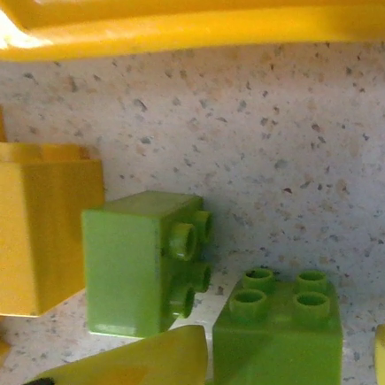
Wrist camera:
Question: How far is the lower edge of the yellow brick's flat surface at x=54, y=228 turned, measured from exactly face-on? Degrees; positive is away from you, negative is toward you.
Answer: 5

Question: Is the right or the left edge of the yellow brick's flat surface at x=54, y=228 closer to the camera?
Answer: left

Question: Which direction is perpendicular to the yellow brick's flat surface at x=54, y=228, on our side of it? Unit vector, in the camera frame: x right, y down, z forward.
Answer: x=0.93, y=0.02, z=-0.36

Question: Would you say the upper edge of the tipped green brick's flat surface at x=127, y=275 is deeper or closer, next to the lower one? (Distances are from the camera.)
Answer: closer

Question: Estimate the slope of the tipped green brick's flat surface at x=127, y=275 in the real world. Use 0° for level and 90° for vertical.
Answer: 1°

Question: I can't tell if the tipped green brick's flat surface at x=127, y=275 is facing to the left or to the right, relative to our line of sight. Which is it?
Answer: left

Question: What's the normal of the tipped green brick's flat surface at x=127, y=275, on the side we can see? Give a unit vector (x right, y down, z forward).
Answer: x=-0.32, y=0.13, z=-0.94

